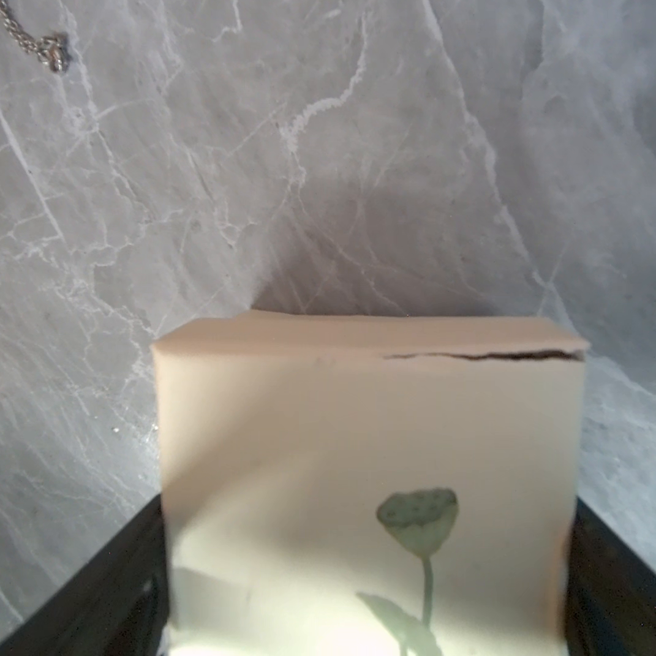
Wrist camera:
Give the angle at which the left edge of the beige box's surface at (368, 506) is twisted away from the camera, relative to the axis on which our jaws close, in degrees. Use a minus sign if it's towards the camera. 2
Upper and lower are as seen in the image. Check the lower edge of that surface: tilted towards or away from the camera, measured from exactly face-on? away from the camera
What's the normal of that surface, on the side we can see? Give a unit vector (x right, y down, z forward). (-0.13, 0.18, -0.98)
